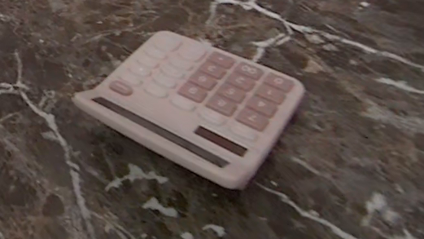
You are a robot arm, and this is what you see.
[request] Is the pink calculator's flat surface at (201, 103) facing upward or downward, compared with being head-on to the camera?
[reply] Up.
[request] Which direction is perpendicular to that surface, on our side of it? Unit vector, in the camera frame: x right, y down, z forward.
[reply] (0.15, -0.76, -0.63)
